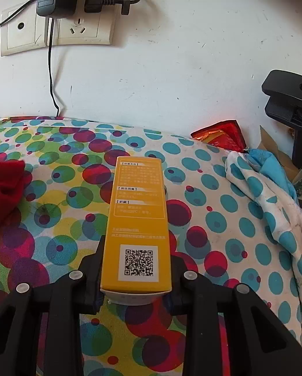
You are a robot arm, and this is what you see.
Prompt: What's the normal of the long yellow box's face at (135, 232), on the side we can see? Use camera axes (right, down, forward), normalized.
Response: [0.13, -0.67, -0.73]

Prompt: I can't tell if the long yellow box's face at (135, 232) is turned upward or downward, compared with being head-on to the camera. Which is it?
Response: Upward

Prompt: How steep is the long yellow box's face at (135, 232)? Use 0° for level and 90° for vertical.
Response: 5°

